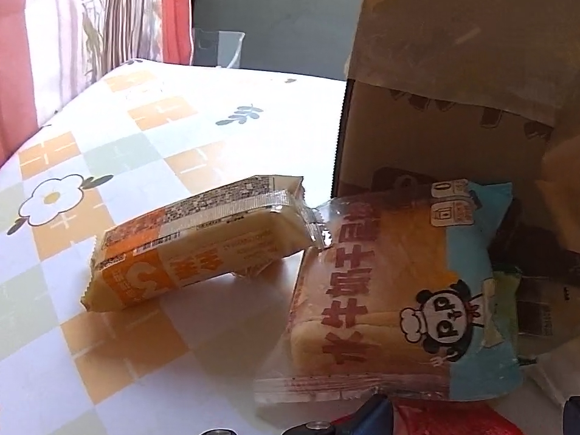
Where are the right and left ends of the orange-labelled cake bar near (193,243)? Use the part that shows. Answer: (315,206) and (76,287)
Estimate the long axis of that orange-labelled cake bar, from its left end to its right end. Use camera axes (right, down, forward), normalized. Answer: [0.97, -0.25, -0.05]
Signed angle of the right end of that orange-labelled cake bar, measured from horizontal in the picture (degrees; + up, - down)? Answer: 19
